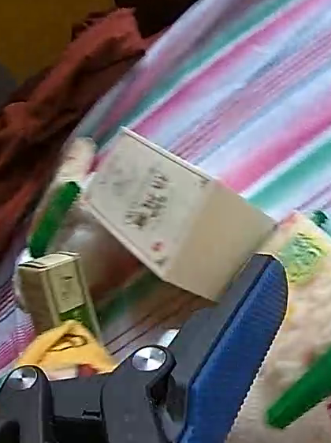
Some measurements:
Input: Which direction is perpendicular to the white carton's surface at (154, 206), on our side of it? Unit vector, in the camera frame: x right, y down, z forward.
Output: x=-0.69, y=-0.34, z=-0.64
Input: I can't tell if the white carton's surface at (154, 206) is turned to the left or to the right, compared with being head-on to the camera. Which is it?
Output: To the left.
